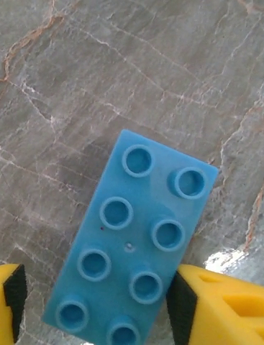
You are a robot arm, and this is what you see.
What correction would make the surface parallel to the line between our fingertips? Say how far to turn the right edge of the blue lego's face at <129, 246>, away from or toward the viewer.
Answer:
0 degrees
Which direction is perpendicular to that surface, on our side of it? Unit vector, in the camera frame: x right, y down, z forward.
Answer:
[0.12, 0.00, -0.99]
